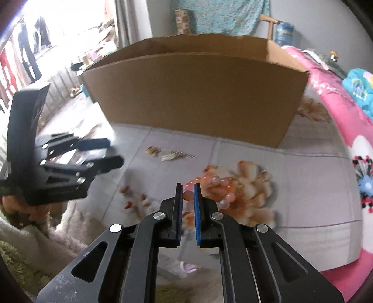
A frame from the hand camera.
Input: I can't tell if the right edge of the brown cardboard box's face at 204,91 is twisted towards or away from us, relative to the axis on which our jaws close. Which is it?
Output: towards
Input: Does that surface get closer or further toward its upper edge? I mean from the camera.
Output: closer
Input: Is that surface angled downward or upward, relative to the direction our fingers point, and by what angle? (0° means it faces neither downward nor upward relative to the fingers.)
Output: down by 43°
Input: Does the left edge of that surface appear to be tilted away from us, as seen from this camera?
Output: yep
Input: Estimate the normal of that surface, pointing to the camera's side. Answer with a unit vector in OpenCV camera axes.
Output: [-0.30, 0.80, -0.52]
